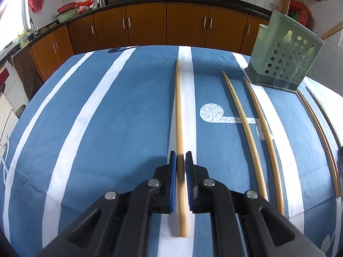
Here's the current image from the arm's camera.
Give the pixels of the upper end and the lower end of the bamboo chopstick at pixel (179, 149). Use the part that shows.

(176, 59) and (183, 237)

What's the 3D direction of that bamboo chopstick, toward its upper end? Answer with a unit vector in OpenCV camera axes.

(0.01, -0.81, 0.59)

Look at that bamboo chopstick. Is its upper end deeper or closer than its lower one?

Deeper.

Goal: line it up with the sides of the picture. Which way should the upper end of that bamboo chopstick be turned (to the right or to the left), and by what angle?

Turn it to the right by 2°.

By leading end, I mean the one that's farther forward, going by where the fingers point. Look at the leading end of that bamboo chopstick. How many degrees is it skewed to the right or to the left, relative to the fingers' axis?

To the left by 2°.

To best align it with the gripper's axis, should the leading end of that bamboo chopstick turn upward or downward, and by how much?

Turn it downward by 36°.

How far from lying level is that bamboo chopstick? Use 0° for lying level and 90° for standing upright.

0°.

